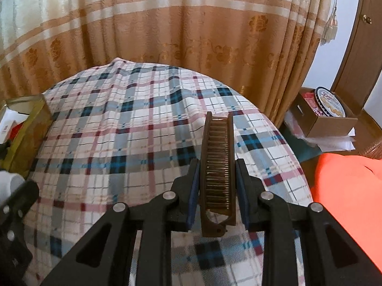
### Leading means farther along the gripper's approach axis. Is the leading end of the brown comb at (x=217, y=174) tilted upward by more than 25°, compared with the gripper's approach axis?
Yes

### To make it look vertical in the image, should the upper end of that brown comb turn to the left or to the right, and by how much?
Turn it 1° right

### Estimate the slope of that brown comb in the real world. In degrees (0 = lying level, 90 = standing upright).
12°

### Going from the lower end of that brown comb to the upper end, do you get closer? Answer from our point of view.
No

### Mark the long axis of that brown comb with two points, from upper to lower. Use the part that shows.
(x=216, y=111) and (x=219, y=237)

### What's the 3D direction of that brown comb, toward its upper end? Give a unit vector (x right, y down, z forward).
x=0.06, y=-0.89, z=0.45

